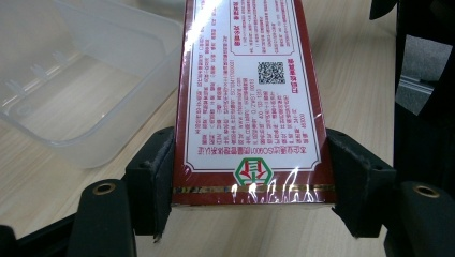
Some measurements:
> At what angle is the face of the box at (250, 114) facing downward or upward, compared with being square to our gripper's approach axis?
38 degrees upward
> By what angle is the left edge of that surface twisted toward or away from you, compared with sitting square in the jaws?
1 degree toward me
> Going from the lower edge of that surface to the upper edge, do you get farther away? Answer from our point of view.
Yep
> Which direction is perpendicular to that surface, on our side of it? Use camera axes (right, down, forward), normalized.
x=0.02, y=-0.35, z=-0.93
